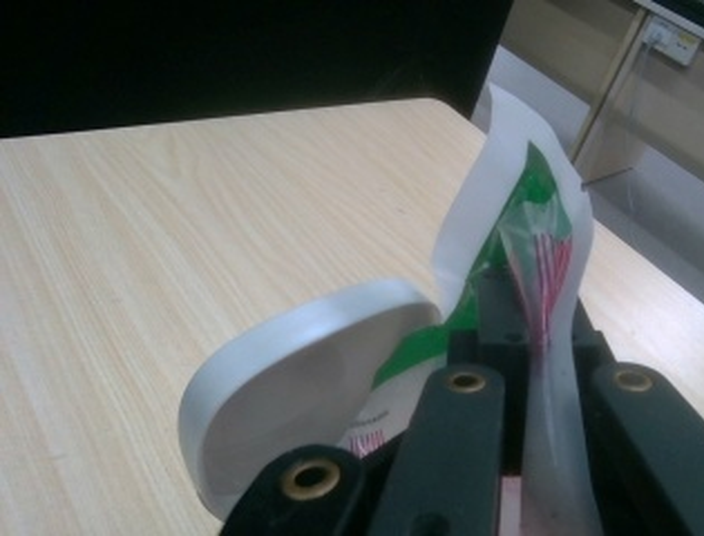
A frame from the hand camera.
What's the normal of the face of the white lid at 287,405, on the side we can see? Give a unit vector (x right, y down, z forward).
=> [0.56, 0.63, -0.54]
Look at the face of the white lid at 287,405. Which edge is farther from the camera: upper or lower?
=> The lower edge
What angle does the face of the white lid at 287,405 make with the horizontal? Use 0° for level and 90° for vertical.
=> 89°
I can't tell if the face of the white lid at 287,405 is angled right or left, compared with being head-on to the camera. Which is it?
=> Right
